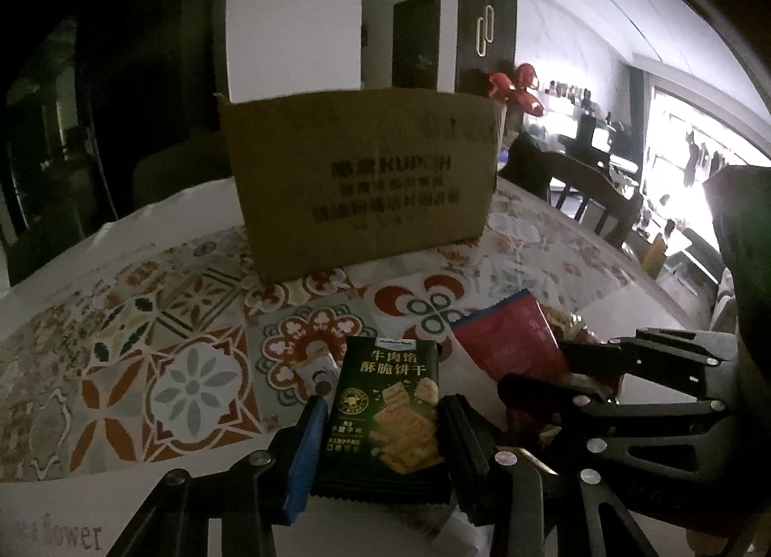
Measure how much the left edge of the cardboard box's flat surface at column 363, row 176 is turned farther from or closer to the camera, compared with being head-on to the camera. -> 21° closer to the camera
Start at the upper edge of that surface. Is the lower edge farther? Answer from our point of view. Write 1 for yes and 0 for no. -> 1
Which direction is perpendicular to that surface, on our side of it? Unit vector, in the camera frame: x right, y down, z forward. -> [0.41, 0.57, -0.72]
